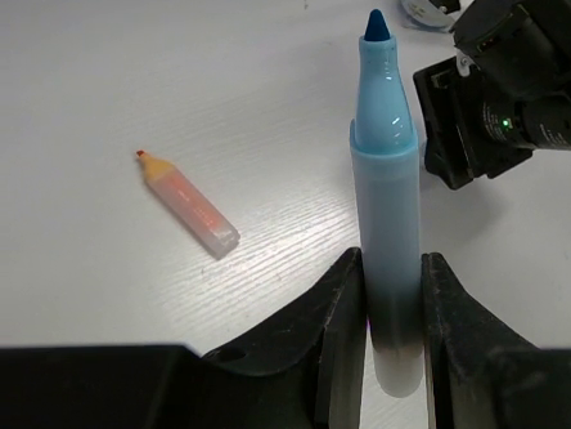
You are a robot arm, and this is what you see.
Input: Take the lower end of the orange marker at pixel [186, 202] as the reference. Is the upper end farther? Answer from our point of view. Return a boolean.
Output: True
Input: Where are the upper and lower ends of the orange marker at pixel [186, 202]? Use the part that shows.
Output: [138, 151] and [231, 250]
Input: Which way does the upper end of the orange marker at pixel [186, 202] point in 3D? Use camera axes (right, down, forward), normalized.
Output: x=-0.66, y=-0.72, z=0.22
